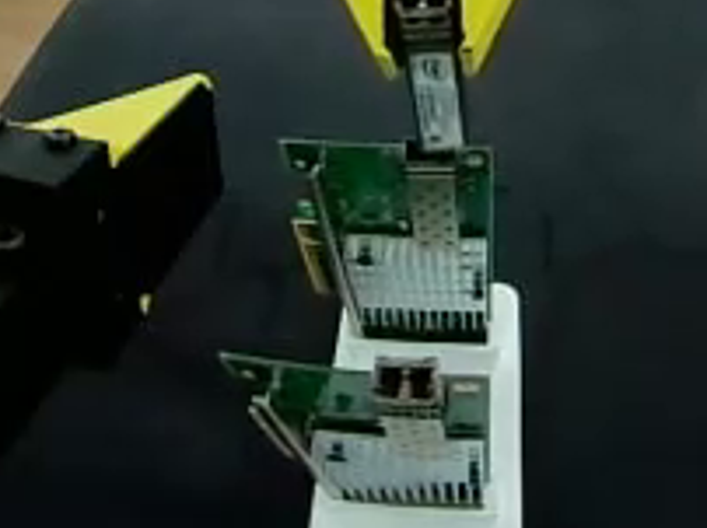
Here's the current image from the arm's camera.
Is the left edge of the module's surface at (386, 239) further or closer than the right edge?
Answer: Further.
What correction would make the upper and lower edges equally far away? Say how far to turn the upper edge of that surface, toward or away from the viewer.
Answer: Turn it 52 degrees away from the viewer.
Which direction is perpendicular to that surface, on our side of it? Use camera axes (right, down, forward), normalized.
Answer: x=-0.16, y=0.80, z=-0.58
